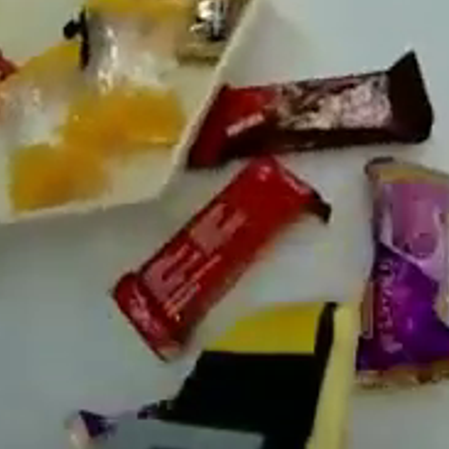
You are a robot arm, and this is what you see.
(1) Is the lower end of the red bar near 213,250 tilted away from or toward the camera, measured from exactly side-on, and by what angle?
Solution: Away by 6°
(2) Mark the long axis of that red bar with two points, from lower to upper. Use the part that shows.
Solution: 133,332 and 294,168
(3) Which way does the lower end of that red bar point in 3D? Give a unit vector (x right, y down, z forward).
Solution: [-0.71, 0.71, 0.05]
